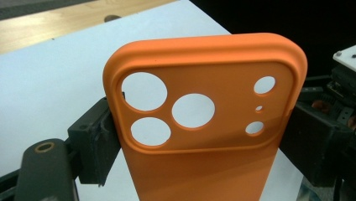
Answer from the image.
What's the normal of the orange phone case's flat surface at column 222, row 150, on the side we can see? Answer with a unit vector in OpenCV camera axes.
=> x=0.00, y=0.48, z=-0.88
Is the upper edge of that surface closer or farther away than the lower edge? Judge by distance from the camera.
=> closer
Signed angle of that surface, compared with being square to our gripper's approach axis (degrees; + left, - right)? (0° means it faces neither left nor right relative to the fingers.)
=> 0
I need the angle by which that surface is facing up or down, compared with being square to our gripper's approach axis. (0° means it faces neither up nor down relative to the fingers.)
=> down by 11 deg
